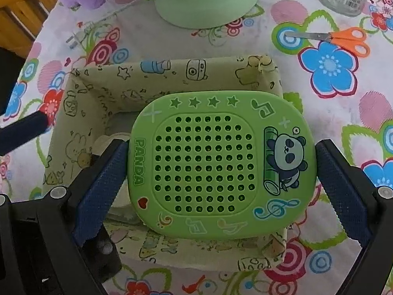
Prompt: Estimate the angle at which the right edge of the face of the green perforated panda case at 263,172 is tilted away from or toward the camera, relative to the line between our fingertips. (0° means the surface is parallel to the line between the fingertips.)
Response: 0°

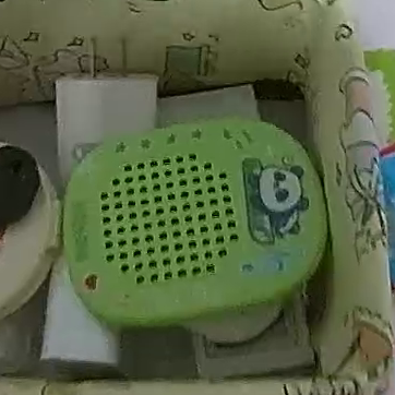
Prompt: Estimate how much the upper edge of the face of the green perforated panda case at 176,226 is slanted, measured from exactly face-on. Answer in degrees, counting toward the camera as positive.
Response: -22

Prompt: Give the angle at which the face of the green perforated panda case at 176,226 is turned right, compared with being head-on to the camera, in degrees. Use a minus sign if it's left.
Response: -8

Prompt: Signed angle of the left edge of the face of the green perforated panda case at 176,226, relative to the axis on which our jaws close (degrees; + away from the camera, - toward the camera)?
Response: 5

